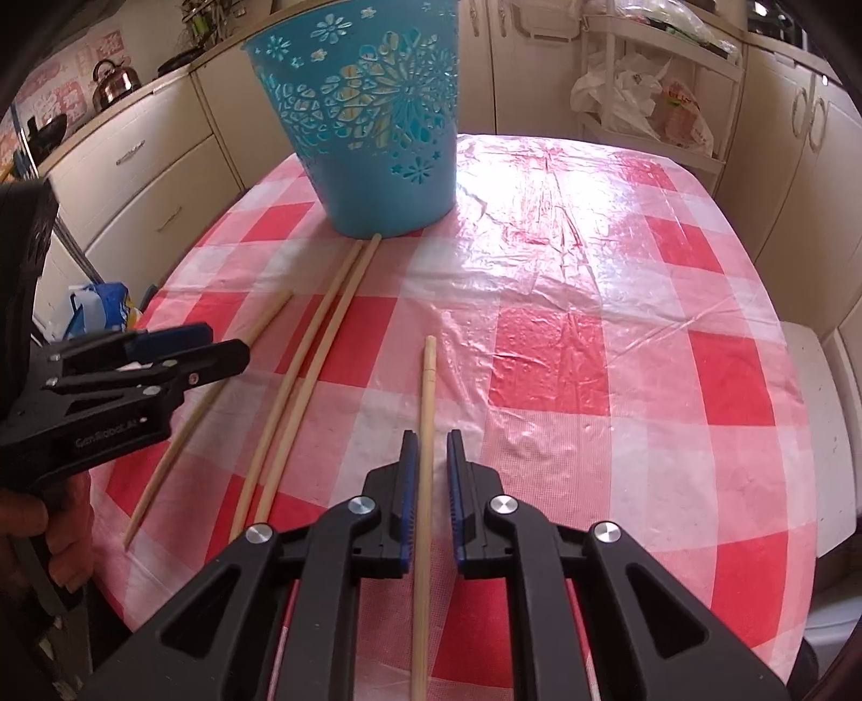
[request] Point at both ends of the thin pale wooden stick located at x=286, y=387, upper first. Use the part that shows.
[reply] x=359, y=240 and x=233, y=540
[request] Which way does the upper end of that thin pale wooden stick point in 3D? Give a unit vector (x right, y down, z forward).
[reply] x=0.22, y=-0.82, z=0.52
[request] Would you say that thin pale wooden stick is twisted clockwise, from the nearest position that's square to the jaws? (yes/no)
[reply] Yes
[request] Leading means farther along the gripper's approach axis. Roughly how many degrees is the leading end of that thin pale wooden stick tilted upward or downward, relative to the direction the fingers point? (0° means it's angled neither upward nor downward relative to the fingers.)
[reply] Upward by 45°
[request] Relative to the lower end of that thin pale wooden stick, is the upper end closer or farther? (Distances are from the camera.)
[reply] Farther
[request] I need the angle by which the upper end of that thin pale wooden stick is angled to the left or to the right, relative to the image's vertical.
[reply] To the right by 23°
